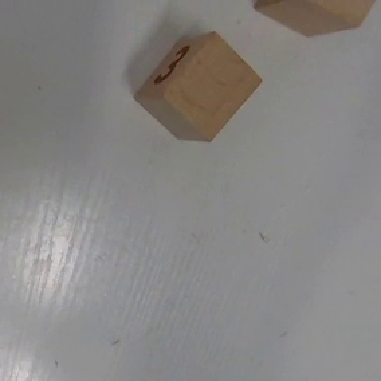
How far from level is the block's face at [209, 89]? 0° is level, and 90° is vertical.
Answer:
1°
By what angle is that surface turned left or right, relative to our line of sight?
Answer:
Right by 28°
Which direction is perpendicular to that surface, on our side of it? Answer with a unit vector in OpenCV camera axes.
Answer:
x=0.44, y=0.17, z=-0.88
